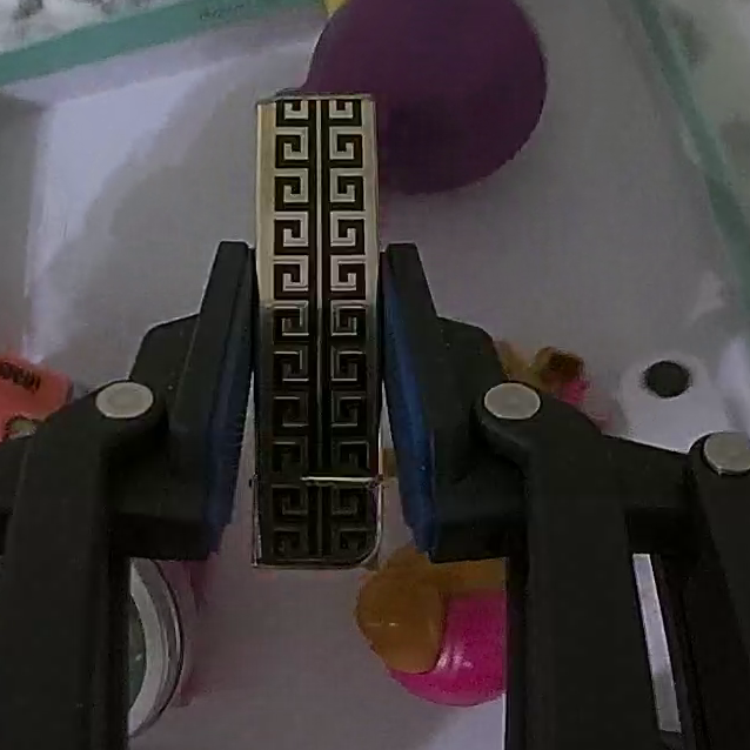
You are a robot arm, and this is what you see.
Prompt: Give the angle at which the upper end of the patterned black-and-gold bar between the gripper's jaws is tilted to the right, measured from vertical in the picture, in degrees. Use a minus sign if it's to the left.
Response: 1

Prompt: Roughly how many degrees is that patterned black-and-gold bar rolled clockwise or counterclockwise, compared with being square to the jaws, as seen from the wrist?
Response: CW by 1 deg

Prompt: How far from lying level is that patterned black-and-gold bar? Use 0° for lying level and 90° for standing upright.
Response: 11 deg

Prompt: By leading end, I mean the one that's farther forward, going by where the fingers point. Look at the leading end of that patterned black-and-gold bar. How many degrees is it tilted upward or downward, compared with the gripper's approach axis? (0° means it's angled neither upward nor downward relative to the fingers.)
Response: up by 53 deg

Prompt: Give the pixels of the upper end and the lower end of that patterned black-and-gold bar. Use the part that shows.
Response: column 319, row 95 and column 312, row 566

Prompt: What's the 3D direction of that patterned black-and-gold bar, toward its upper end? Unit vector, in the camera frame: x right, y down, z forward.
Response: x=0.00, y=-1.00, z=-0.03

